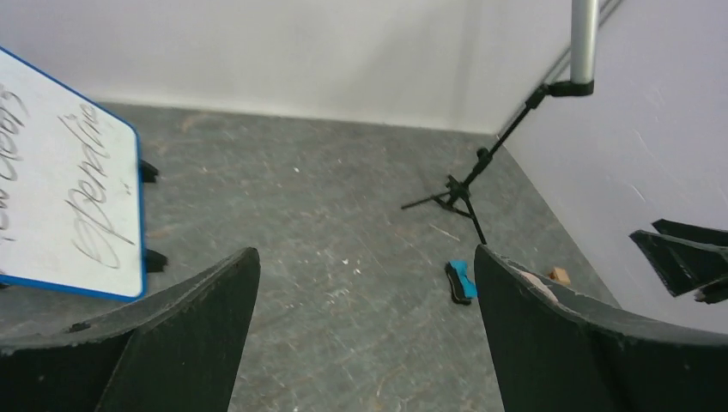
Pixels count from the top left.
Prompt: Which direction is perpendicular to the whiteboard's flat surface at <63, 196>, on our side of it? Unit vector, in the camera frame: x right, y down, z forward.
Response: (0.86, -0.48, -0.18)

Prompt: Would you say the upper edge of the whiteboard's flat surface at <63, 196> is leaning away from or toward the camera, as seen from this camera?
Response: Away from the camera.

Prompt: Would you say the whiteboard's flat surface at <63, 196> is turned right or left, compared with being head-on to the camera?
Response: Right.

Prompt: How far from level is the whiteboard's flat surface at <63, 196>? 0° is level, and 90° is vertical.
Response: 43°.

